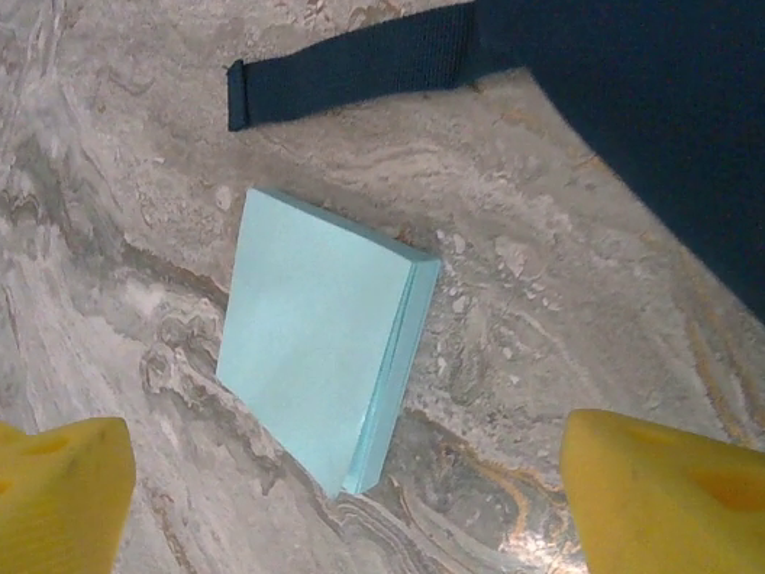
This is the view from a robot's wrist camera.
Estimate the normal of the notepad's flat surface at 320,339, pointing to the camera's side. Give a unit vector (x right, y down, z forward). (-0.66, 0.07, -0.75)
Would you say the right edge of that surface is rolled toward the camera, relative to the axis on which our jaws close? yes
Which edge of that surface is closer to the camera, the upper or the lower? upper
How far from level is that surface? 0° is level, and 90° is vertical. 3°
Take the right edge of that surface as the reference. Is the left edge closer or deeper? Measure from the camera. deeper
